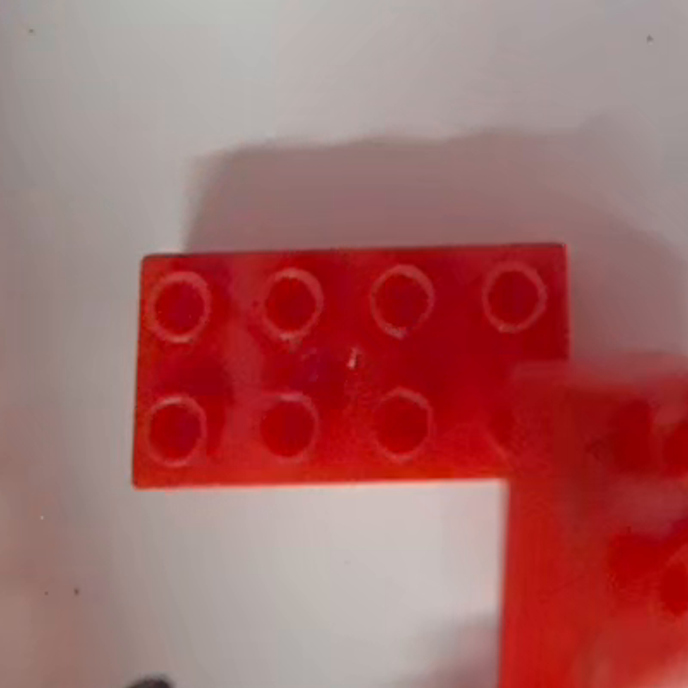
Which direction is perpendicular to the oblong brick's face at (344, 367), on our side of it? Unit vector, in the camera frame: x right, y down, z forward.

(-0.14, -0.02, -0.99)

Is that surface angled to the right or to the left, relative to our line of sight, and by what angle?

left by 8 degrees

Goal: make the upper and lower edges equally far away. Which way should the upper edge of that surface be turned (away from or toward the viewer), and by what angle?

0 degrees

